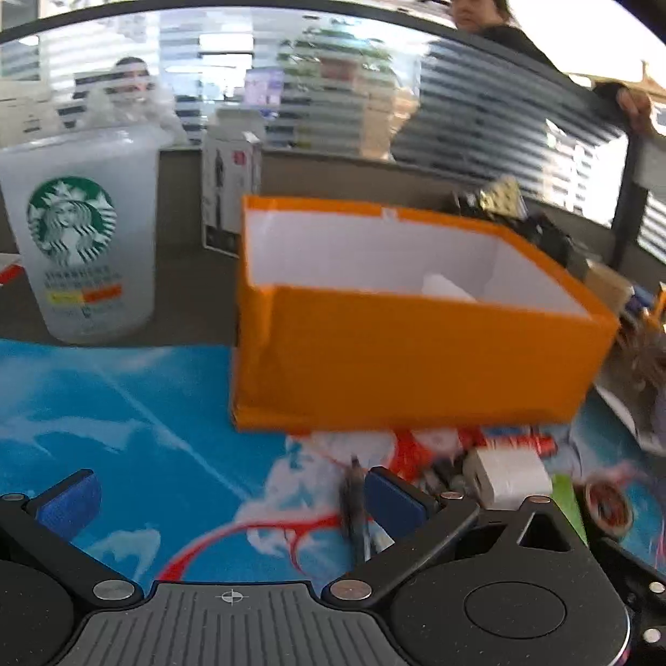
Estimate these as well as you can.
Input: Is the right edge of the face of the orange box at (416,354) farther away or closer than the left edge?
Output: farther away
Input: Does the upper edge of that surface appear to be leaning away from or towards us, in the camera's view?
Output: towards us
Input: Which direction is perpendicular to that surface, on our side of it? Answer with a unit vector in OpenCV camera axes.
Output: (0.17, 0.53, -0.83)
